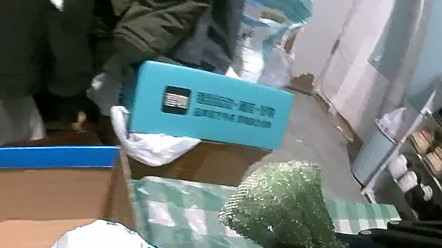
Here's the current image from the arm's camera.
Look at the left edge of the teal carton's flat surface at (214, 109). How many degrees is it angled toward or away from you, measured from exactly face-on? 26 degrees toward
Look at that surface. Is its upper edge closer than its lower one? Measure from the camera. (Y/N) Y
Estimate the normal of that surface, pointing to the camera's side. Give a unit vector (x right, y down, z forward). (0.43, 0.31, -0.85)
